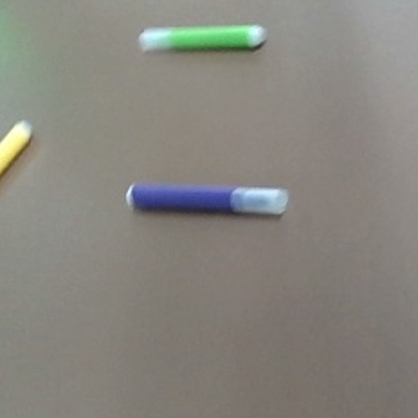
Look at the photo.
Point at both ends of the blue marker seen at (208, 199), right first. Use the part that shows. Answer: (287, 202) and (126, 195)
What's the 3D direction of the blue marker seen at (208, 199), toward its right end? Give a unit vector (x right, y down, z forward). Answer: [0.77, 0.04, -0.63]
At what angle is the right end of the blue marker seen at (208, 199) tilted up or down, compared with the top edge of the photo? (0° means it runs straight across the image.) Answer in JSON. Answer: {"direction": "down", "degrees": 3}
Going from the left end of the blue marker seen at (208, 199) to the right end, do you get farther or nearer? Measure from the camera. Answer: nearer
